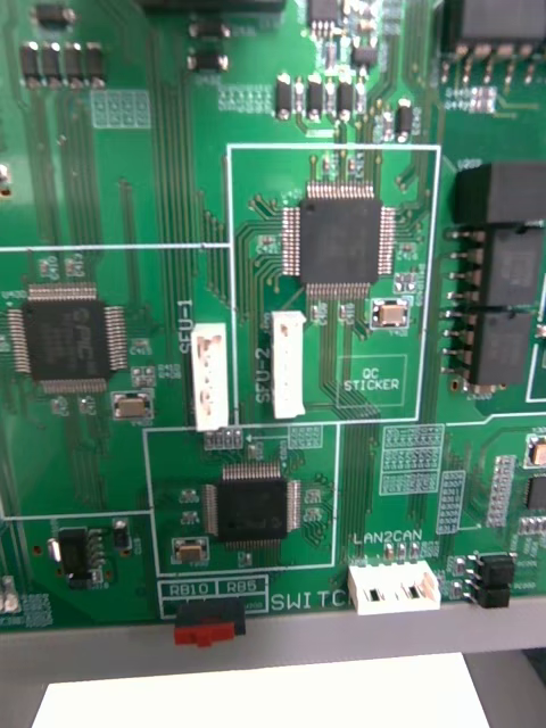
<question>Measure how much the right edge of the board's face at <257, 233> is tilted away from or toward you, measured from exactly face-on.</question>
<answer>Away by 3°.</answer>
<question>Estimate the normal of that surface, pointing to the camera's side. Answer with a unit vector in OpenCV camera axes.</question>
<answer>x=0.09, y=0.27, z=-0.96</answer>
